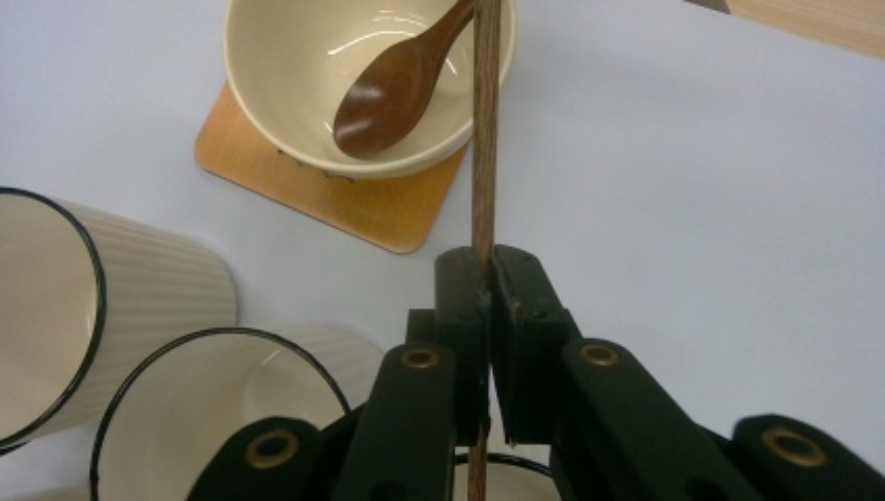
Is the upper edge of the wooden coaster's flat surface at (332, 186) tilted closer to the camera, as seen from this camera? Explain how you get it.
Normal (right, down, forward): x=-0.06, y=-0.11, z=-0.99
Result: No
